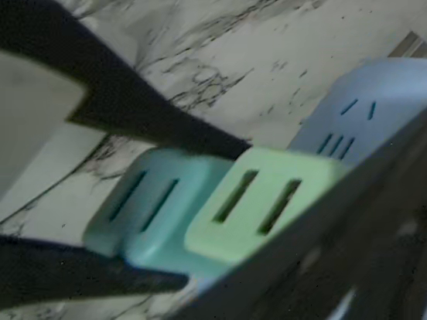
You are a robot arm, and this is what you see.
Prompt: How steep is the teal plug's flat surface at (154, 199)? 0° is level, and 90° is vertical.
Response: 4°

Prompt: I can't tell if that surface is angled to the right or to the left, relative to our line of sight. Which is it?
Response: left

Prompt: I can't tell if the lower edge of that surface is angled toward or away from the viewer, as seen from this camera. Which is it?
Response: toward

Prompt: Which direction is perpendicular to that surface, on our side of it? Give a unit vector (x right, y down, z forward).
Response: x=-0.74, y=-0.40, z=-0.55

